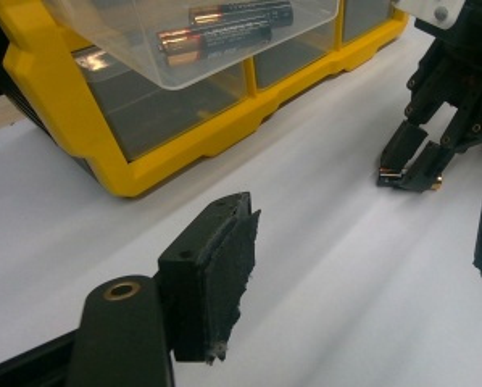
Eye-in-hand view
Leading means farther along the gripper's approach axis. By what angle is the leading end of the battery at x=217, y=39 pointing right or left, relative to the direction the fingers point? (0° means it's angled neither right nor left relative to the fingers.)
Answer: 39° right.
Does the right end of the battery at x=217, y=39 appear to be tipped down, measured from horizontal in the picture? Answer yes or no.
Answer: No.
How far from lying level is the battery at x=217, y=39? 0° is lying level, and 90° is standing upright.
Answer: 8°.
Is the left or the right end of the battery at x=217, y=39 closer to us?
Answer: Left.
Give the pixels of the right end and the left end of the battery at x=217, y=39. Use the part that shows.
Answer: x=271, y=27 and x=160, y=51
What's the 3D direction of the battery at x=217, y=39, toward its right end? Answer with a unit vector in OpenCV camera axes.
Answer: [0.76, -0.46, 0.46]
